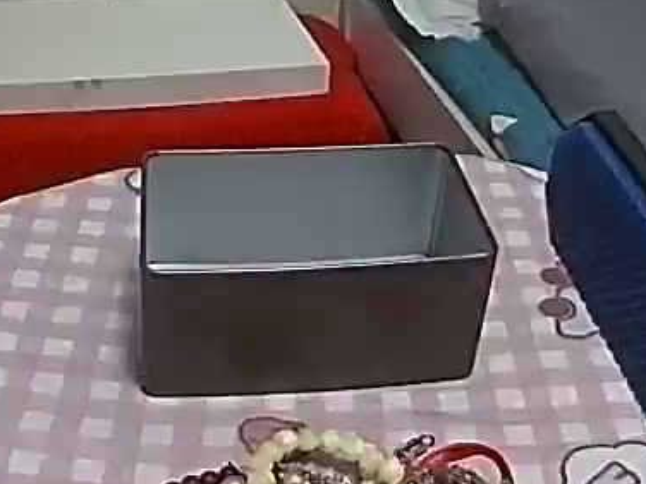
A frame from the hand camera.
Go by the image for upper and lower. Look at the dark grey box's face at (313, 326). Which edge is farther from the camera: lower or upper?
Lower
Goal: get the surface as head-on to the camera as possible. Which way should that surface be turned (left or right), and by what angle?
Turn it left by 11 degrees
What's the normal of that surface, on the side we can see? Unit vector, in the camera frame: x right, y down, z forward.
x=0.15, y=0.57, z=-0.81
